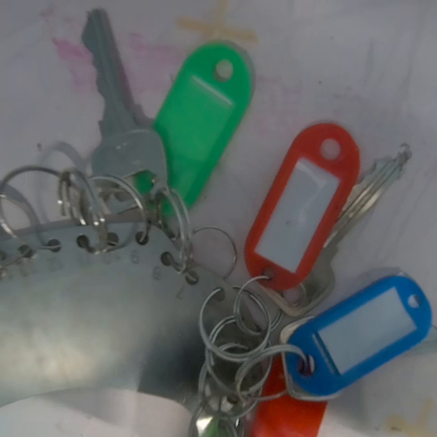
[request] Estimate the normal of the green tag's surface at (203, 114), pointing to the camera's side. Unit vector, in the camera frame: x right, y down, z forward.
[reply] [-0.15, -0.07, -0.99]
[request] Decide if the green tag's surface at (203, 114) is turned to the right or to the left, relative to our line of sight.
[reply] left
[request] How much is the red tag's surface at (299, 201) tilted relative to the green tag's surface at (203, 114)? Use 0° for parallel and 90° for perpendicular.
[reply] 1 degree
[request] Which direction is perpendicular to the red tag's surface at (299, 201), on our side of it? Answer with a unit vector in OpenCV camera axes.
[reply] [-0.13, -0.05, -0.99]
